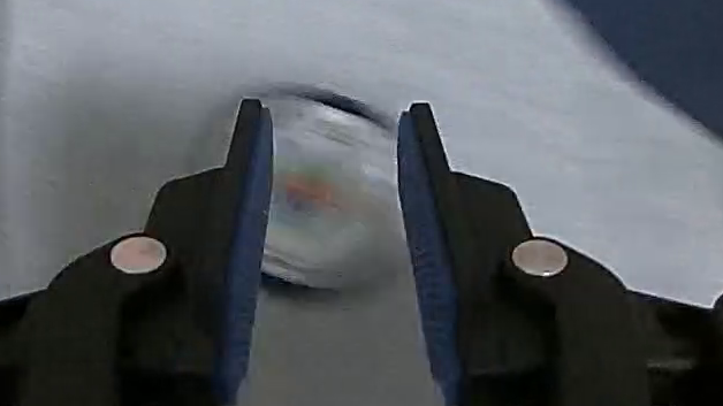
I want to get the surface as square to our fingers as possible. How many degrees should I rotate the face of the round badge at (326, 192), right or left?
Turn it right by 7°.
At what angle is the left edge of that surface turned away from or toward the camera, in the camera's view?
Away from the camera by 5°.
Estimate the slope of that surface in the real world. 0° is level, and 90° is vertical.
2°.
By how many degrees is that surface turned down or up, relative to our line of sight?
Up by 10°.
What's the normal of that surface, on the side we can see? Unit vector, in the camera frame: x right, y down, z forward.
[-0.04, -0.16, -0.99]
